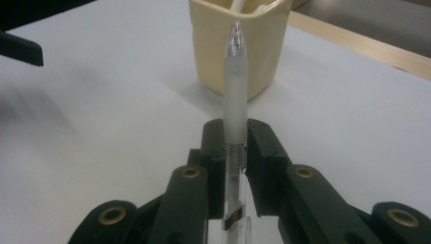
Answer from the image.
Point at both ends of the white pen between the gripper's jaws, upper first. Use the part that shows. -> (236, 21) and (234, 243)
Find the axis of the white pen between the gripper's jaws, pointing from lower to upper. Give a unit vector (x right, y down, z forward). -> (0.00, -0.99, -0.13)
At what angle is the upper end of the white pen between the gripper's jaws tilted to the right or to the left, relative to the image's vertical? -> 1° to the right
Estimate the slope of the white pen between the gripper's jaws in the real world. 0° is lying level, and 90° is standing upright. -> 46°
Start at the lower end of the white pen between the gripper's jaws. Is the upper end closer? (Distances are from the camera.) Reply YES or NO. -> YES
